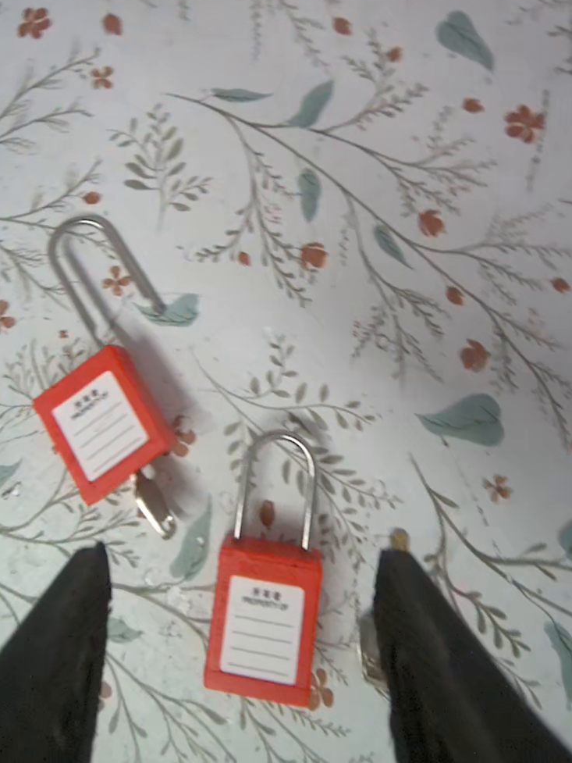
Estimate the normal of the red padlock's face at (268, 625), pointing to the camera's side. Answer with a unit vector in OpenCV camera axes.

(0.02, 0.01, -1.00)

